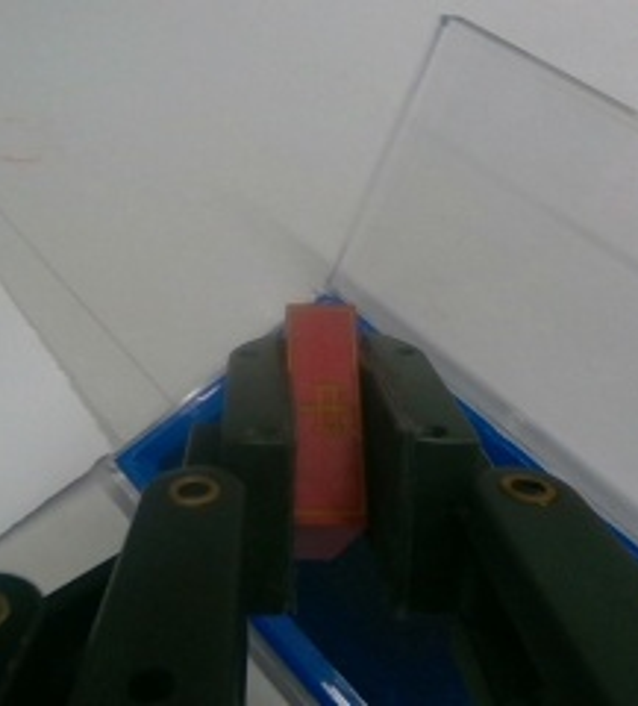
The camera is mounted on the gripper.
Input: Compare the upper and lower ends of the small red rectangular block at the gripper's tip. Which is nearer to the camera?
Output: the lower end
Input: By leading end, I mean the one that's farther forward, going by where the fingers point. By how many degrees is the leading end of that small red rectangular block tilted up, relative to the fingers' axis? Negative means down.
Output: 47
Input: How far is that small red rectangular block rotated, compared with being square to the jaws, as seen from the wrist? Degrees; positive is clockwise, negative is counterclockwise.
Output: 0
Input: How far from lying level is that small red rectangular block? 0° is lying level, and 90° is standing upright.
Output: 6 degrees
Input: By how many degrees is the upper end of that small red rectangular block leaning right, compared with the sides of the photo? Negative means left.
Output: -2
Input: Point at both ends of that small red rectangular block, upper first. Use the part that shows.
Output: (x=323, y=304) and (x=333, y=557)
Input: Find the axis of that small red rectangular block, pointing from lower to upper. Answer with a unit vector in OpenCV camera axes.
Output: x=-0.03, y=-0.91, z=0.41
